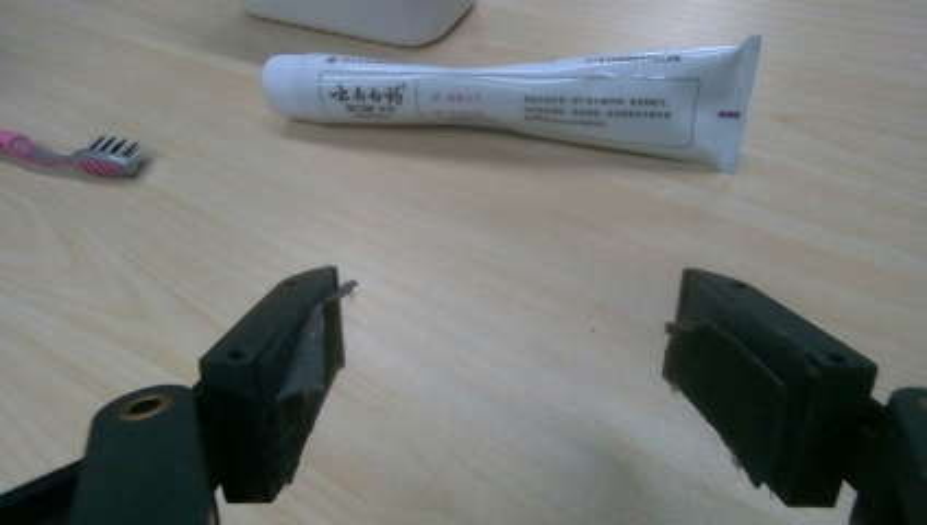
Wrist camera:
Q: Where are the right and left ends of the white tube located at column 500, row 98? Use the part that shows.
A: column 749, row 109 and column 263, row 90
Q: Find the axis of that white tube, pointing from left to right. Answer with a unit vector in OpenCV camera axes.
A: x=0.97, y=0.11, z=-0.22
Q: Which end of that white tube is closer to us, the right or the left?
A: The right end
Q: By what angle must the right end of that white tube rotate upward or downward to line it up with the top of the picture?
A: Turn it 2° upward
